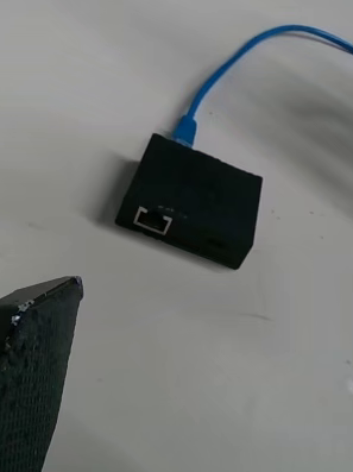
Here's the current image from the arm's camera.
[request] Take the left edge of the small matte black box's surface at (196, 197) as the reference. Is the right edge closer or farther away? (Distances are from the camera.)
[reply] farther away
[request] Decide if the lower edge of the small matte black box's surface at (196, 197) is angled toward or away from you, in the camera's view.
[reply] toward
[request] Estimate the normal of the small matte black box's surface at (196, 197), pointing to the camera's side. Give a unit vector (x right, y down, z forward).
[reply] [0.29, -0.60, -0.75]
